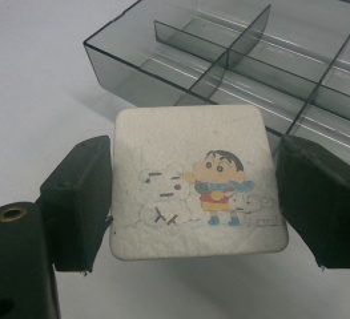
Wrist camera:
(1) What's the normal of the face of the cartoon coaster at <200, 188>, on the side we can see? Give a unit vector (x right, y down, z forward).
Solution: [0.02, -0.43, -0.90]
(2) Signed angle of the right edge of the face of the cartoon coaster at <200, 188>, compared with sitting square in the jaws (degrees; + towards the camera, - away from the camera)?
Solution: 0
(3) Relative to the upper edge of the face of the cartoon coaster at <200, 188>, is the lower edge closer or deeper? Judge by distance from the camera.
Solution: closer
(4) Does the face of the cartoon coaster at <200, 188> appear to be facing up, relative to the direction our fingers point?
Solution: yep
